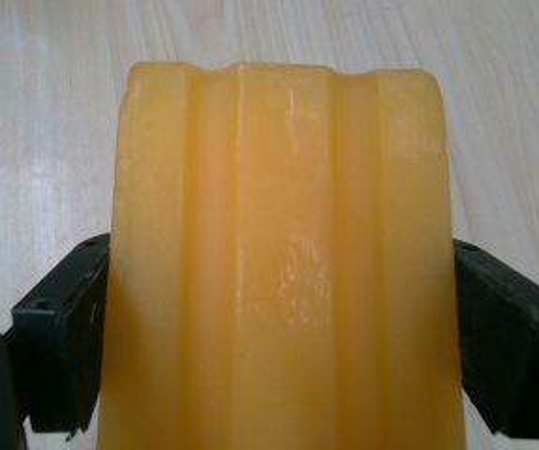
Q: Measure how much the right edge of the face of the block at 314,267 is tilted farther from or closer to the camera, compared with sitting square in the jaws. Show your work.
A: Normal (right, down, forward): [0.15, -0.15, -0.98]
Line between the fingertips: [1.00, 0.01, 0.10]
Result: 3 degrees farther.
